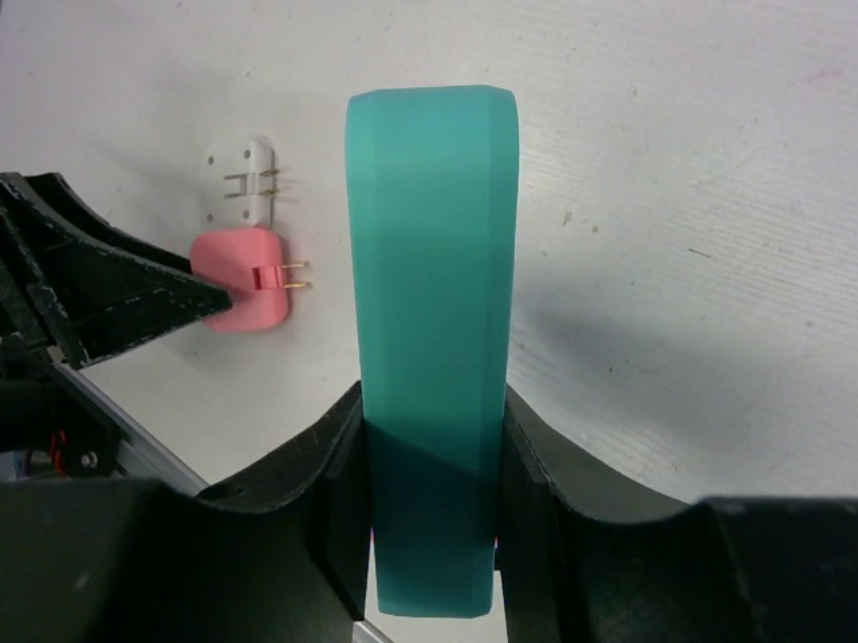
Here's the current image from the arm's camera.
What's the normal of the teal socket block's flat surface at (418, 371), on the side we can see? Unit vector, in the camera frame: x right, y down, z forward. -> (-0.03, 0.38, -0.93)
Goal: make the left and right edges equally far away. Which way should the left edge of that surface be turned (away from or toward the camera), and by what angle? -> turn it 3° toward the camera
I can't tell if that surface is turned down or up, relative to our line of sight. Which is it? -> down
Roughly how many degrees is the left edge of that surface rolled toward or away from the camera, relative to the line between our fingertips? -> 1° away
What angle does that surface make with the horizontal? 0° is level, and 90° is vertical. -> 34°
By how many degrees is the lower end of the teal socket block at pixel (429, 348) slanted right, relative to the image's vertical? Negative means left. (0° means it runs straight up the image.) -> 1
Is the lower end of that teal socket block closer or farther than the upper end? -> farther
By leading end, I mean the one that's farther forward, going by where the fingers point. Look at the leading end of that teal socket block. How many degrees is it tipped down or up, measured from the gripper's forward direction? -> 63° up
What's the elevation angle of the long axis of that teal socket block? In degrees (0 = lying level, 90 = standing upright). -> 19°
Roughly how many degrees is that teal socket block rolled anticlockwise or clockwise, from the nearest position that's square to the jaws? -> 0°
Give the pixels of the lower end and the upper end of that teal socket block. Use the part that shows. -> (432, 618) and (426, 86)
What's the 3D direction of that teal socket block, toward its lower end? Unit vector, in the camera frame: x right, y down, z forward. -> (0.01, 0.93, 0.38)
